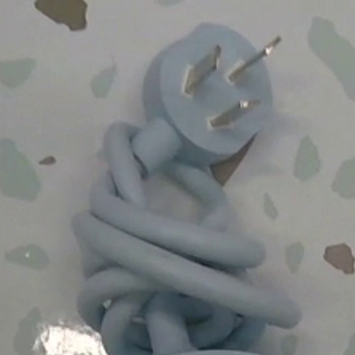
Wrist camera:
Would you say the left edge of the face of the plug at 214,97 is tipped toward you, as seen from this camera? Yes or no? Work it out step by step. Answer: Normal (right, down, forward): x=0.40, y=-0.42, z=-0.82
Result: yes
